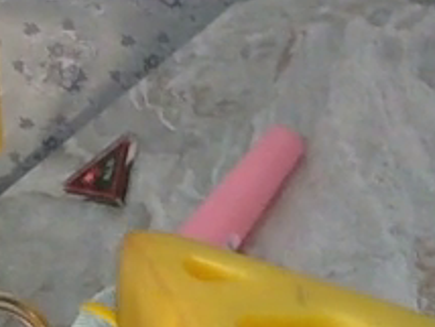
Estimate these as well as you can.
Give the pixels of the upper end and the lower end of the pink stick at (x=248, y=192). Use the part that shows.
(x=296, y=133) and (x=200, y=250)
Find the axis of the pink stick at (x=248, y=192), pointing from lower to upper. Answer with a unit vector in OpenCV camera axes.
(0.55, -0.64, 0.53)
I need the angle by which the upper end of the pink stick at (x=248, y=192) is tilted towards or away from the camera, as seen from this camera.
away from the camera by 32 degrees
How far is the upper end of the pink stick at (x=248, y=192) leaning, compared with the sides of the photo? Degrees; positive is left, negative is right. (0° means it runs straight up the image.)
-39
